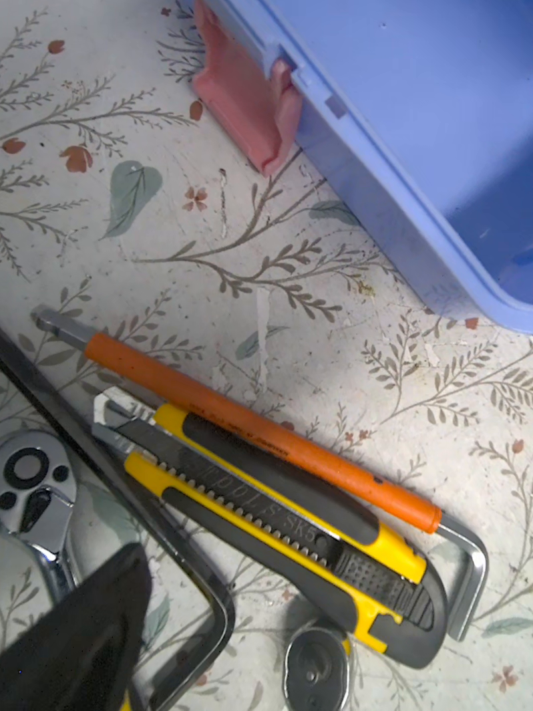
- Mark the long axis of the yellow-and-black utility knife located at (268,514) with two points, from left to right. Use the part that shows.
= (95,398) and (446,631)
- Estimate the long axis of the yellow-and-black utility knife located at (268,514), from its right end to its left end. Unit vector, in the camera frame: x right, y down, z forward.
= (-0.83, -0.54, 0.12)
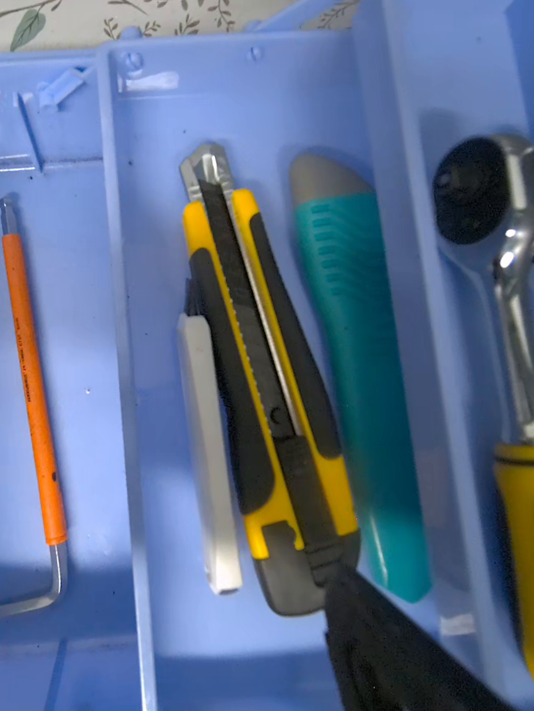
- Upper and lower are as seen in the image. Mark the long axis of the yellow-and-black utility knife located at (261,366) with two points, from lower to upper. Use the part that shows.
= (328,612) and (201,145)
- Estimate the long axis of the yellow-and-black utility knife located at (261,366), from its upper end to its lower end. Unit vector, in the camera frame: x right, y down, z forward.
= (0.27, 0.96, -0.08)
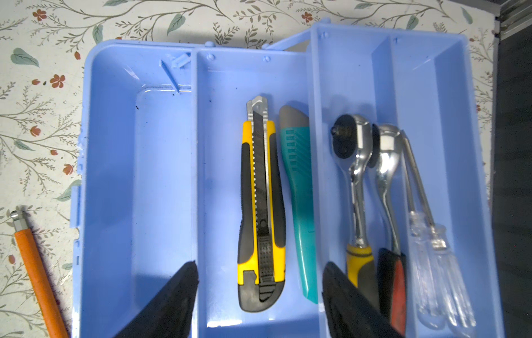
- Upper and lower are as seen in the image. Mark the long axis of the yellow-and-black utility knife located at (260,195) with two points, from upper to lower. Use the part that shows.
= (257,95) and (264,311)
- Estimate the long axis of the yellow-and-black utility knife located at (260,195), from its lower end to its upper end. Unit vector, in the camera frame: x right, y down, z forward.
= (-0.04, -0.99, 0.12)
